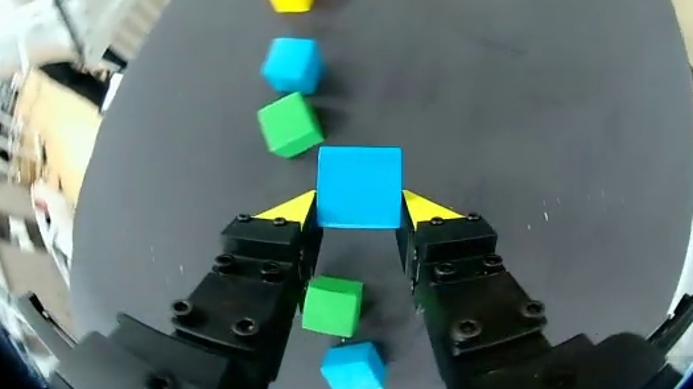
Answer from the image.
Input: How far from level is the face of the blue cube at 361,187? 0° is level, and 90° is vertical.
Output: 7°.
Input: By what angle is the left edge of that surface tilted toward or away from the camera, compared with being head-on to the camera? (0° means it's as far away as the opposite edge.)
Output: 1° away from the camera.
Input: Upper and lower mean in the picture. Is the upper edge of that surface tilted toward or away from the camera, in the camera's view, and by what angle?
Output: 7° away from the camera.
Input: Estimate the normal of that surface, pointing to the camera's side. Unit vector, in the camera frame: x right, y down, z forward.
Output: x=-0.07, y=-0.10, z=-0.99
